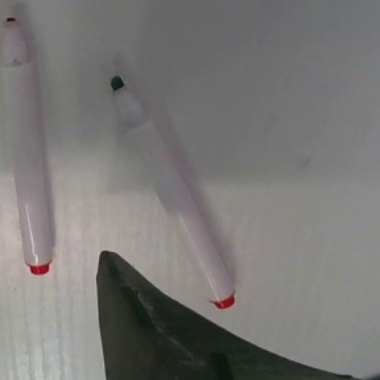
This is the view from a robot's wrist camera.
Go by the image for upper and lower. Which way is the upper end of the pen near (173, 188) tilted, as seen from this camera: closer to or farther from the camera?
Closer.
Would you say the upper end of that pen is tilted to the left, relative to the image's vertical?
Yes.
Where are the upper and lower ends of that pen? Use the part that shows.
(114, 77) and (234, 305)
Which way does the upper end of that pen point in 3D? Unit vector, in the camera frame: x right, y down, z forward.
(-0.41, -0.81, -0.42)
